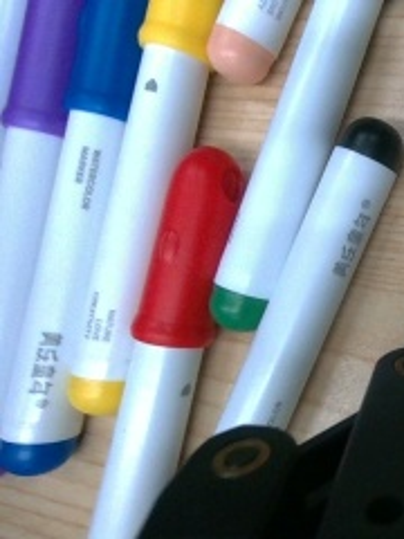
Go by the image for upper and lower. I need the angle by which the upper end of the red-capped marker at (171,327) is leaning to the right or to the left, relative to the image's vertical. Right by 12 degrees
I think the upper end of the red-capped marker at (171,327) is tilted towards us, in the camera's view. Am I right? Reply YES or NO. YES
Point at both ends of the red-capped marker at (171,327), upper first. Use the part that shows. (211,147) and (126,536)
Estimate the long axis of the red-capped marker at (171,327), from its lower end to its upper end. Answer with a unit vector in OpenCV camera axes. x=0.19, y=-0.98, z=-0.11
